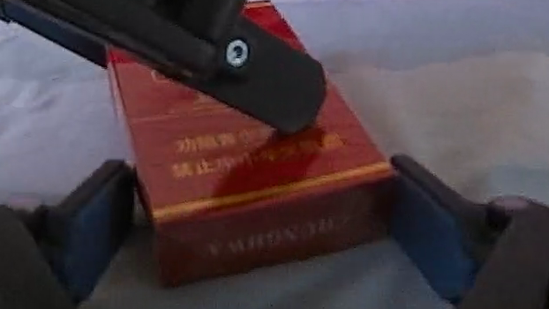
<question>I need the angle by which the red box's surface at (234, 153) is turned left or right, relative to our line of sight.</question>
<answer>3° left</answer>
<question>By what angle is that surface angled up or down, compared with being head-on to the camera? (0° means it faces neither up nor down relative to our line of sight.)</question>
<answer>49° up</answer>
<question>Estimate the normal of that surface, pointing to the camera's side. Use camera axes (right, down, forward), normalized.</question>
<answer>x=0.00, y=-0.75, z=-0.66</answer>
